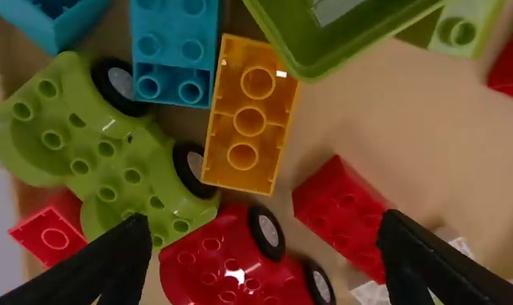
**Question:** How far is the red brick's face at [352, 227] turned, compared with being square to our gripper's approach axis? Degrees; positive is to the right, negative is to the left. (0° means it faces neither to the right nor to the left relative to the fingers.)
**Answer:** -11

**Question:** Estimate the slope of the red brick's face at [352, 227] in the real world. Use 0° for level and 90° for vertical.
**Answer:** 10 degrees.

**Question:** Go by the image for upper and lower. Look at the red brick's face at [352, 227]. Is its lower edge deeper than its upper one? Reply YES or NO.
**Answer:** YES

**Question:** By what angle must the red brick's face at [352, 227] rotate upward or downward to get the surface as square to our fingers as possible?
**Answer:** 0 degrees.

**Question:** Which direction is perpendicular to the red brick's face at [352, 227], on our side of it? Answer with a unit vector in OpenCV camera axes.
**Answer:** [-0.21, 0.53, -0.82]

